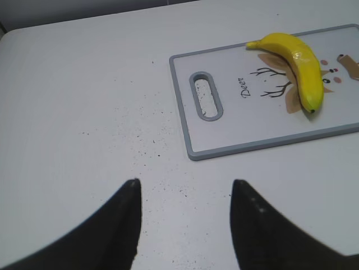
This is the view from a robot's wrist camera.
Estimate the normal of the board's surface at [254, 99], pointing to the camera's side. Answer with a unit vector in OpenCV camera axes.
[-0.11, -0.59, -0.80]

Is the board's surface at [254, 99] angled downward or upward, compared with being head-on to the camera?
upward

